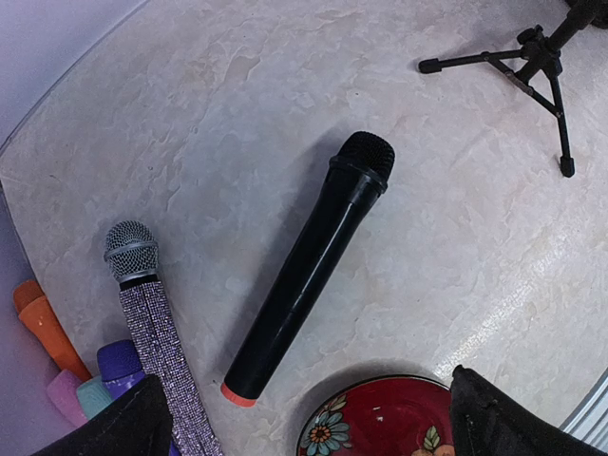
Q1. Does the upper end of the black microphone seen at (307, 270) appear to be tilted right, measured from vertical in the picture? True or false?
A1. True.

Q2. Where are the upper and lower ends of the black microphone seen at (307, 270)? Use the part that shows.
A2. (377, 136) and (234, 402)

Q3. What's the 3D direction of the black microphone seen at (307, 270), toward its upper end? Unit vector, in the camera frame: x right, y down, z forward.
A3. (0.47, -0.88, -0.01)

